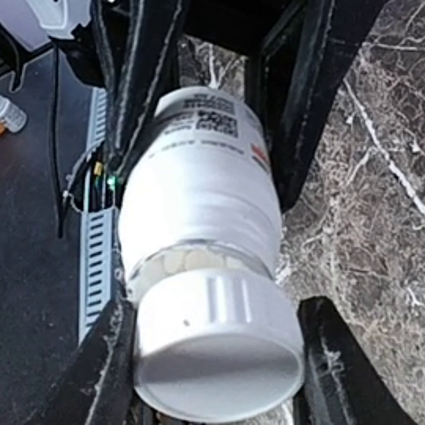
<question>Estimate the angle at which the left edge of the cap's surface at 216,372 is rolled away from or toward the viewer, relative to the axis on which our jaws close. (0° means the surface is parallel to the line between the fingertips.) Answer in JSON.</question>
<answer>{"direction": "toward", "degrees": 3}</answer>
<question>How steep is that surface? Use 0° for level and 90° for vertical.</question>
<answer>71 degrees</answer>
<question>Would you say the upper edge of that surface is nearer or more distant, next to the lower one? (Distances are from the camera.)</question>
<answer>nearer</answer>
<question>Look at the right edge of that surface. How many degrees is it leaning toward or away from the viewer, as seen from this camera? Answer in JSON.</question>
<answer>{"direction": "away", "degrees": 5}</answer>
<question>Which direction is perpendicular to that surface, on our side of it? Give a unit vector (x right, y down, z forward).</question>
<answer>(0.05, 0.63, -0.78)</answer>
